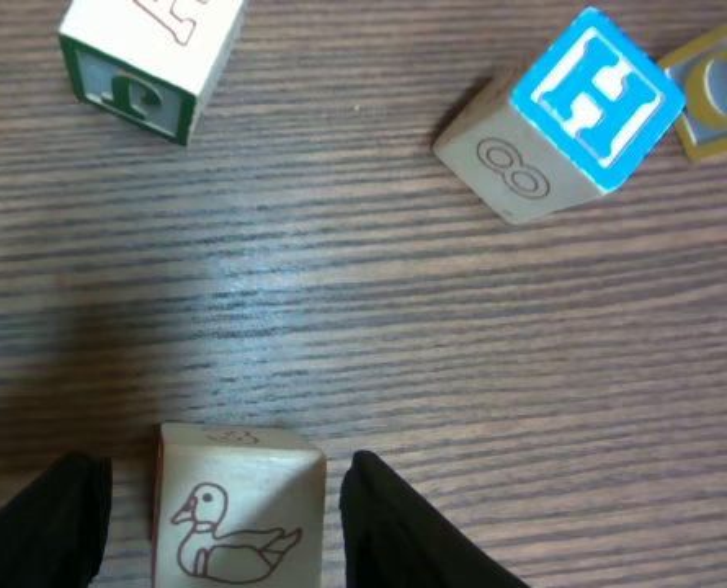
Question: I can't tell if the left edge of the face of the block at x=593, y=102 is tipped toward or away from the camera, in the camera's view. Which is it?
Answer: toward

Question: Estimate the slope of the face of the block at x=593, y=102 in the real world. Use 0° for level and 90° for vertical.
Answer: 1 deg

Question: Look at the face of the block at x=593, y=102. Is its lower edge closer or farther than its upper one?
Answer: closer

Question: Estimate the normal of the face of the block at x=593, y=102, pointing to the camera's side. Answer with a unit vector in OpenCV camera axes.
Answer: [0.38, -0.07, -0.92]

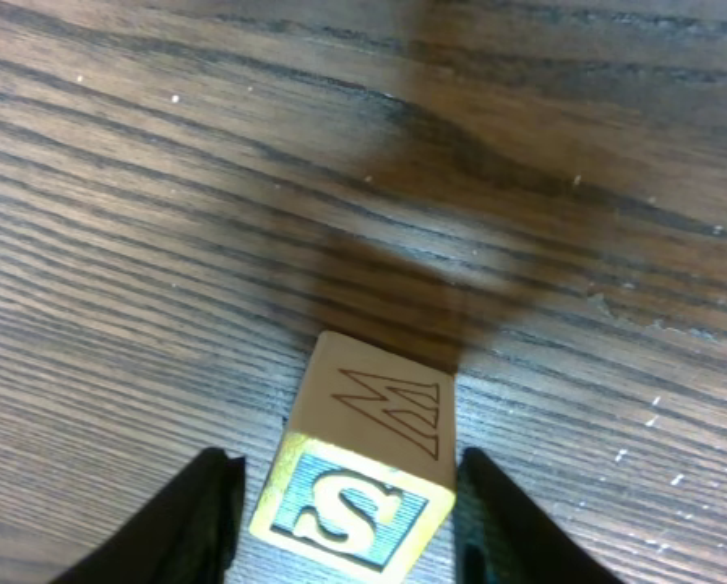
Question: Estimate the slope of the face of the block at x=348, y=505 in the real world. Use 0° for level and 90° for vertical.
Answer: 7 deg

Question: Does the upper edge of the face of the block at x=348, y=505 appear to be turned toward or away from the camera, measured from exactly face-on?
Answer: toward

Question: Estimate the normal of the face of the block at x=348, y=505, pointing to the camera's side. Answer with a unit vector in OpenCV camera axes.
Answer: [-0.09, 0.37, -0.92]

